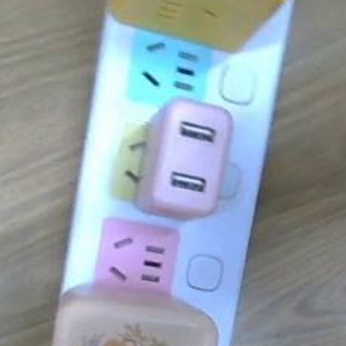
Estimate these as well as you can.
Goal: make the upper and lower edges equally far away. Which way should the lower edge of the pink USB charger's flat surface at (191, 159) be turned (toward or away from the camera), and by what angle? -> turn it away from the camera by 7 degrees
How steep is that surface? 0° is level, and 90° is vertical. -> 2 degrees
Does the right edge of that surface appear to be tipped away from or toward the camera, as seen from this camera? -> away
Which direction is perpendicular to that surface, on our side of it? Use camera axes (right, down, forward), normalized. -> x=0.17, y=-0.10, z=-0.98
